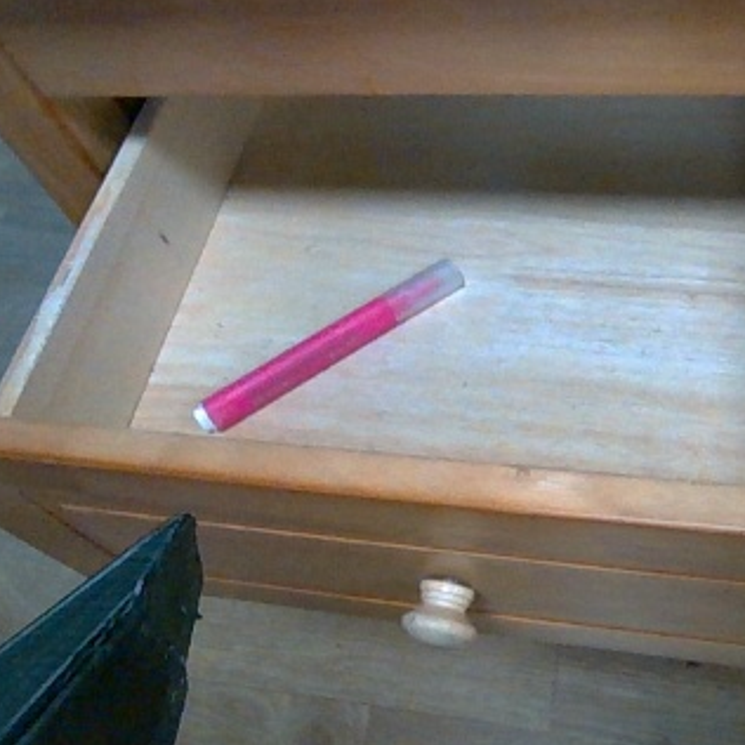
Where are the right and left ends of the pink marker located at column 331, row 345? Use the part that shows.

column 458, row 269 and column 199, row 425

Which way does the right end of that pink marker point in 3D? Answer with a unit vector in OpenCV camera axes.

[0.85, -0.53, 0.05]

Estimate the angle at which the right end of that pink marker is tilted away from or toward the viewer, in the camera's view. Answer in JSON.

{"direction": "away", "degrees": 1}

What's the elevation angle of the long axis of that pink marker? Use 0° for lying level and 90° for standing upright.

1°

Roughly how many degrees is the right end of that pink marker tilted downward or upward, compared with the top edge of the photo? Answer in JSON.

{"direction": "up", "degrees": 31}

